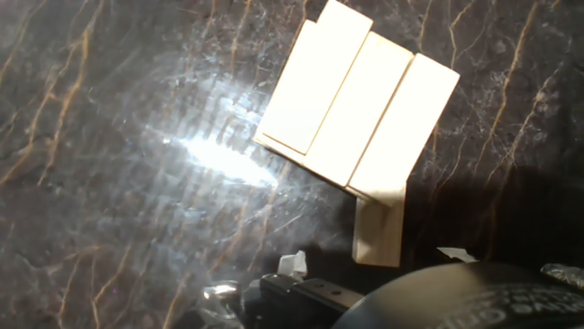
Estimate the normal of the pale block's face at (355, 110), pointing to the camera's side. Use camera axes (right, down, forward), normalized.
x=0.02, y=-0.03, z=-1.00
